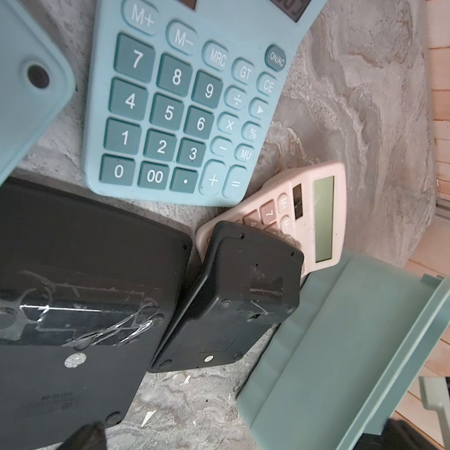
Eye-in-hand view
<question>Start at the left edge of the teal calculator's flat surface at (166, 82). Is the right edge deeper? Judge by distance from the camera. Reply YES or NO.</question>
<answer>YES</answer>
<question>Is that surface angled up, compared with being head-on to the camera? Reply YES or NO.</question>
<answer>NO</answer>
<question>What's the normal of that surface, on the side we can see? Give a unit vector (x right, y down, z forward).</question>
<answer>[0.57, 0.46, -0.68]</answer>
